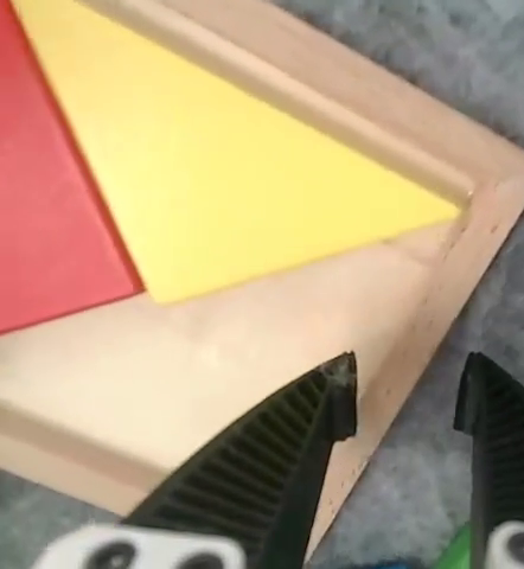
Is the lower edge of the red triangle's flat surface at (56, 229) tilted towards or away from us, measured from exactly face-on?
Away from us
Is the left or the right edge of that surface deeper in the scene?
The left edge
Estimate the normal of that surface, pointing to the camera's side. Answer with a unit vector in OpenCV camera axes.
[-0.21, 0.30, -0.93]
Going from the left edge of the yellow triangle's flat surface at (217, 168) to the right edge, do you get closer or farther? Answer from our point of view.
Closer
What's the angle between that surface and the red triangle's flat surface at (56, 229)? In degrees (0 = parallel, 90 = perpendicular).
1°
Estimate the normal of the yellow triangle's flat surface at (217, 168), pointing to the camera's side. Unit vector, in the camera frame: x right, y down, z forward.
[-0.20, 0.30, -0.93]
